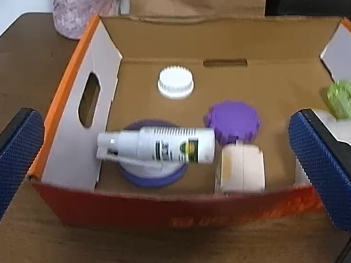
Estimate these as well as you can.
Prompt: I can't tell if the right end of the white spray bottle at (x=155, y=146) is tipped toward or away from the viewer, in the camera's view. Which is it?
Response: toward

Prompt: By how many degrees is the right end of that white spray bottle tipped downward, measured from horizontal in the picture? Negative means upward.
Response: 0

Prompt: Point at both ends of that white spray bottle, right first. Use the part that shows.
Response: (x=215, y=144) and (x=96, y=144)

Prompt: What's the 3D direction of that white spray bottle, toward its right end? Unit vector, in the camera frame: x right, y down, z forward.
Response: (0.97, -0.04, -0.23)

